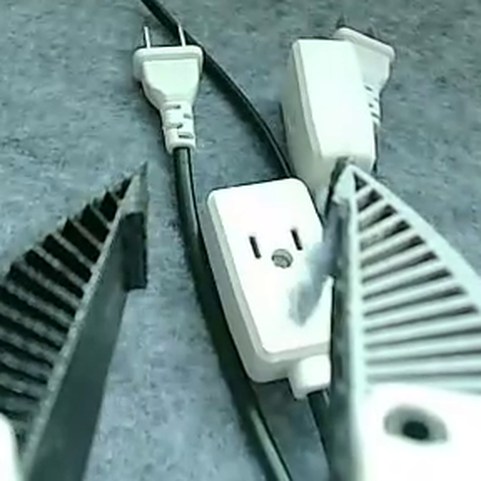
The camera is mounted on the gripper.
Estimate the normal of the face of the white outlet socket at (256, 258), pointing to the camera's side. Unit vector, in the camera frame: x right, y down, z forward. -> x=0.17, y=-0.55, z=-0.82
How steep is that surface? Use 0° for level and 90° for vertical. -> 2°
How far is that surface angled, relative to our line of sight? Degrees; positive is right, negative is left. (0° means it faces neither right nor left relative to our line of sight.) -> 12
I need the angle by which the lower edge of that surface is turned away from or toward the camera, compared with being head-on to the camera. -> toward by 33°
